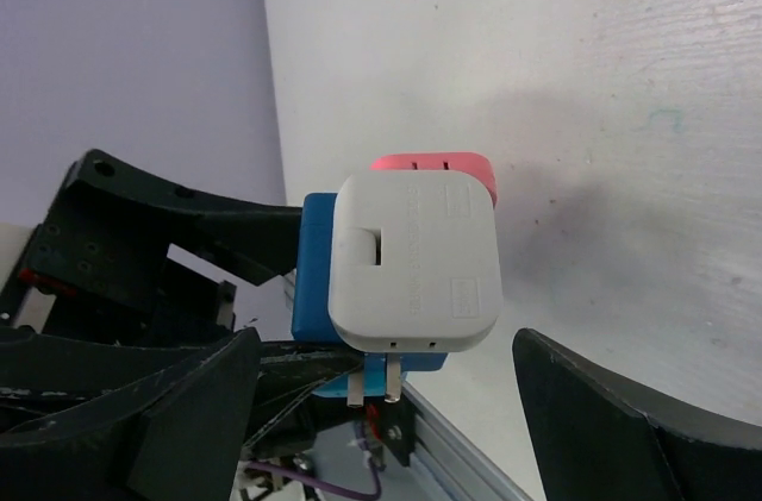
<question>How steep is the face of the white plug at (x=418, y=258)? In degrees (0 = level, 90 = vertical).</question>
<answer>71 degrees</answer>
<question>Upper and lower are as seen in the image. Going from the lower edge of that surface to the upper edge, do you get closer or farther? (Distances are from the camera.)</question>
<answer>Farther</answer>
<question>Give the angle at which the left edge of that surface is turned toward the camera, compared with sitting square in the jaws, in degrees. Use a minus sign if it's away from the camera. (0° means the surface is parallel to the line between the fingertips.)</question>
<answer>-1</answer>
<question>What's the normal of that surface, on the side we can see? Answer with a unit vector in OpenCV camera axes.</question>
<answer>(-0.03, -0.47, -0.88)</answer>
